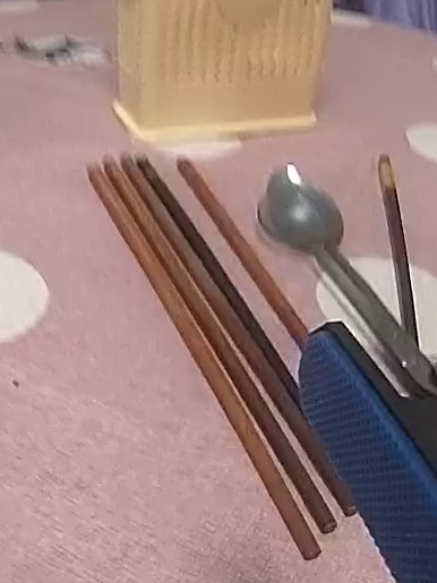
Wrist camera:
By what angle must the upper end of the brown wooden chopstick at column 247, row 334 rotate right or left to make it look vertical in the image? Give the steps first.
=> Ends: upper column 138, row 153; lower column 349, row 516
Result: Turn it right by 30 degrees
